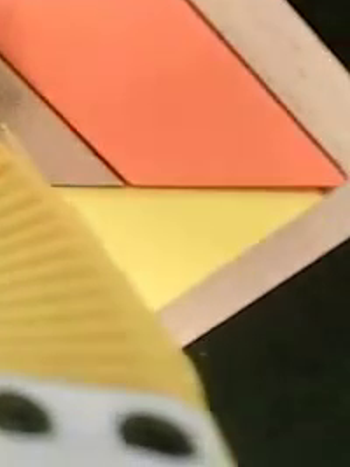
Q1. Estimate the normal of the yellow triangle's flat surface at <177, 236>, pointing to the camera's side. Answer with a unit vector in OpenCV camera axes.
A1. (0.37, 0.55, -0.75)

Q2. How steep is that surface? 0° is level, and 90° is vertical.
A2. 2 degrees

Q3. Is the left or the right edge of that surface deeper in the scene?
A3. right

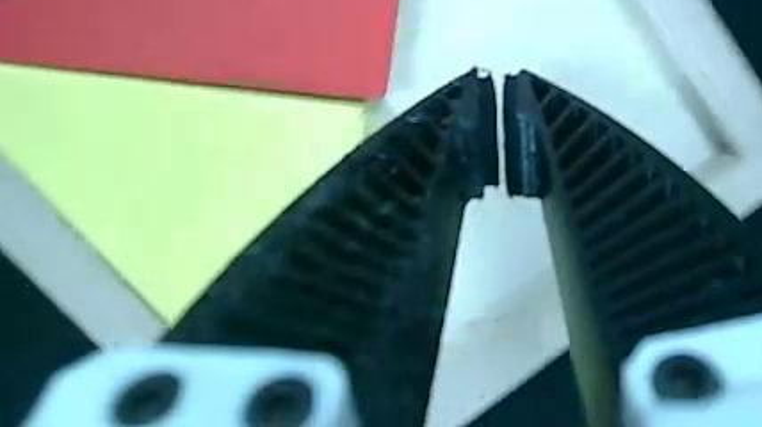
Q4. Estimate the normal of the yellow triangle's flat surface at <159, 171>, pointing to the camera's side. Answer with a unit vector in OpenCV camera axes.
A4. (0.01, 0.43, -0.90)

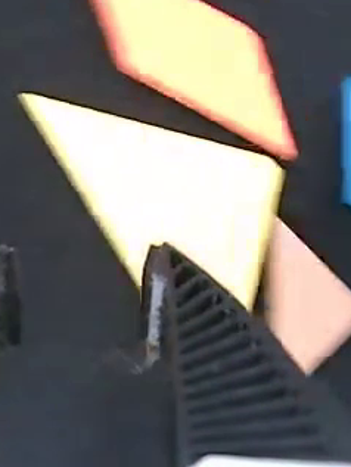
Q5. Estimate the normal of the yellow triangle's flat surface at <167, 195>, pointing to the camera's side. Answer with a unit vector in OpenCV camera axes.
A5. (0.18, 0.02, -0.98)

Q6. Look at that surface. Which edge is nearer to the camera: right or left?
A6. left

